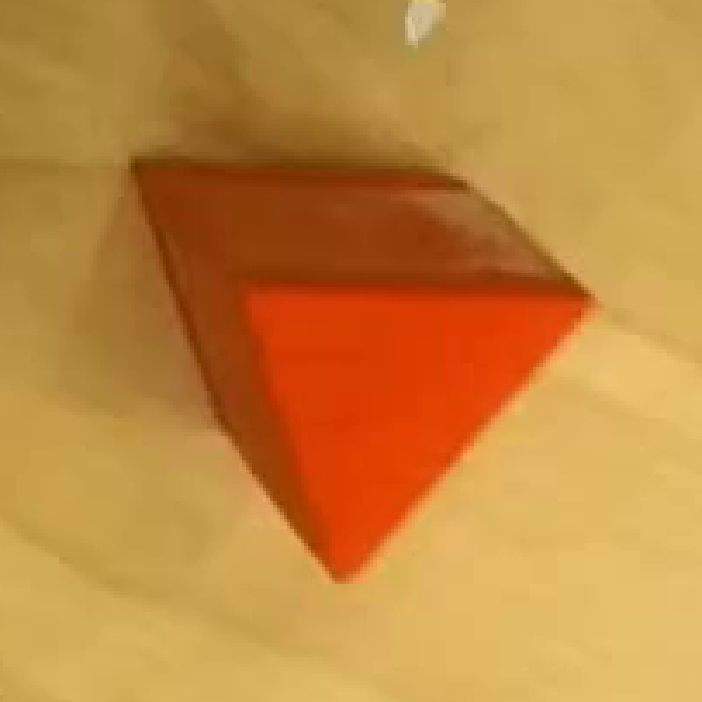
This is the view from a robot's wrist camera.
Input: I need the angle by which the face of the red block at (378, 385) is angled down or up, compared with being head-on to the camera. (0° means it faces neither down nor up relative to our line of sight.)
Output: 25 degrees down
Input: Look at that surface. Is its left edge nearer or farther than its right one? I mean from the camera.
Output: nearer
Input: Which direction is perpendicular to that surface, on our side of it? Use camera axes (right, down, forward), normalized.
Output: (0.38, 0.37, -0.85)
